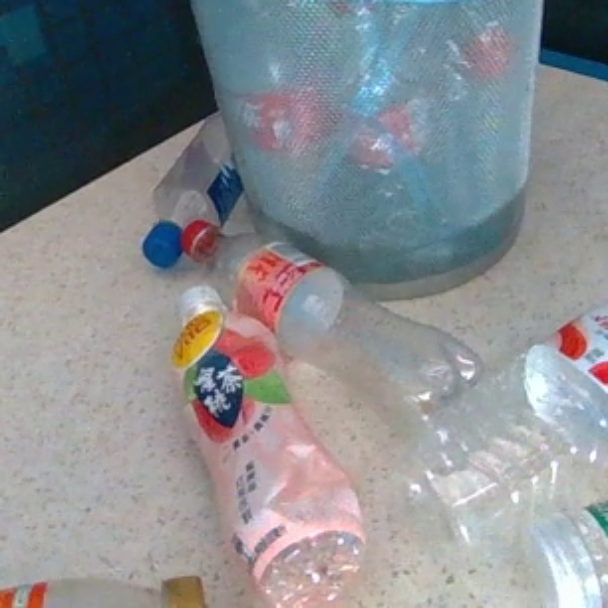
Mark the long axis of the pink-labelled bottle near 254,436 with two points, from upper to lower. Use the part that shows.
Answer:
189,289 and 328,605
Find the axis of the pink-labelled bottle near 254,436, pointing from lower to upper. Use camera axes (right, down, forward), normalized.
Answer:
[-0.39, -0.62, 0.69]
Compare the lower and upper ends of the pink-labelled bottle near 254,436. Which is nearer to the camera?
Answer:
The lower end.
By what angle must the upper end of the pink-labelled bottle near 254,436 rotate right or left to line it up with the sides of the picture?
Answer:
Turn it 24 deg right.
